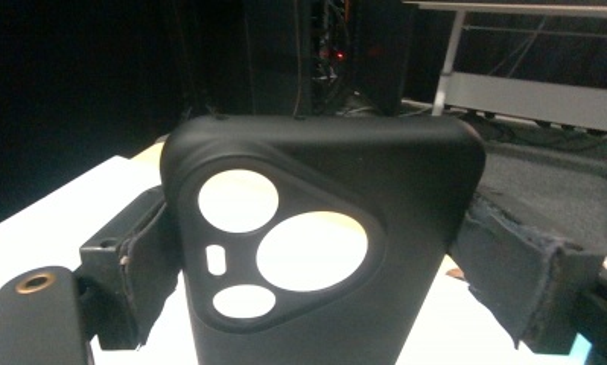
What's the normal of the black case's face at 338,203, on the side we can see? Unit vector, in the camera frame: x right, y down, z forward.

x=0.14, y=0.43, z=-0.89

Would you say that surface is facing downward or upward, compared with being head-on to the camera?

Downward

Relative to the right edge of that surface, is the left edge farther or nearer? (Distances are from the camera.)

Nearer

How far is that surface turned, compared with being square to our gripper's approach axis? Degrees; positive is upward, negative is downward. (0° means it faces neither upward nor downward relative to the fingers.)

-7

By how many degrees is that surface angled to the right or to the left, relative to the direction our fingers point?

To the right by 5°

